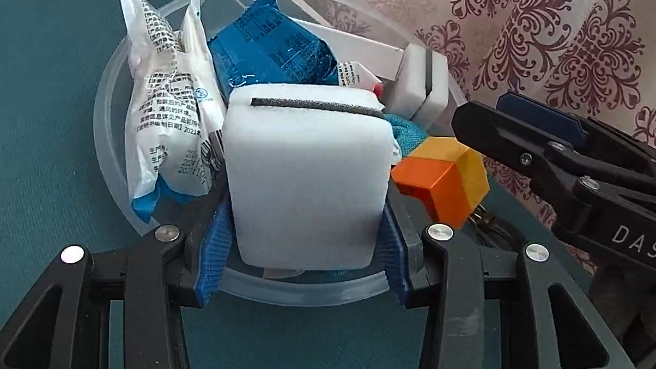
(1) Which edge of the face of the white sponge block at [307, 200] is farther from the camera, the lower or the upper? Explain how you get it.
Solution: Normal (right, down, forward): x=0.03, y=0.59, z=-0.81
Result: The lower edge
